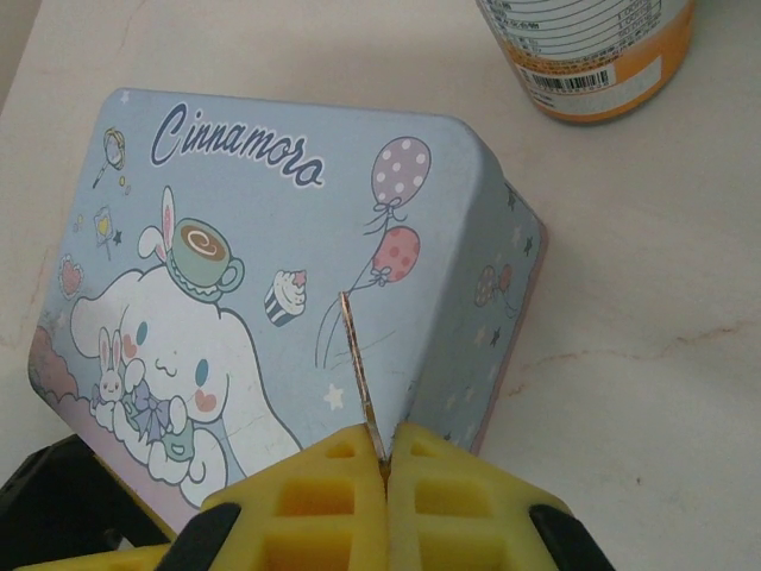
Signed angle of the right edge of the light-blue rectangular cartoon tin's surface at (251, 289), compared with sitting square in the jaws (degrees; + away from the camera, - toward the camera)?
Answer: -31
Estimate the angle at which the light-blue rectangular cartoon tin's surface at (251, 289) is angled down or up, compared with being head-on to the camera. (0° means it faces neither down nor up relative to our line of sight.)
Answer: Up by 10 deg
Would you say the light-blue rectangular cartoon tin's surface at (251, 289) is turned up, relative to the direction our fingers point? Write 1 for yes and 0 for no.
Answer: 1
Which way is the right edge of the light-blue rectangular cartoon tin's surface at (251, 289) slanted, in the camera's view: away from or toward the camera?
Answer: Toward
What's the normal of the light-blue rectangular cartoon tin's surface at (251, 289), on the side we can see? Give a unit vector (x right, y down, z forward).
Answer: (-0.52, -0.13, -0.85)
